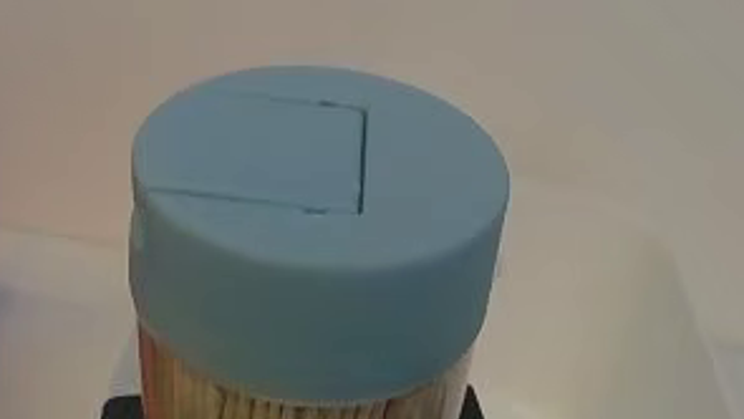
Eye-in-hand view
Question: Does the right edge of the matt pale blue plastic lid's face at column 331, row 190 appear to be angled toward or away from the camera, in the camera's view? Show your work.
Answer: Normal (right, down, forward): (0.11, -0.80, -0.59)
Result: Away

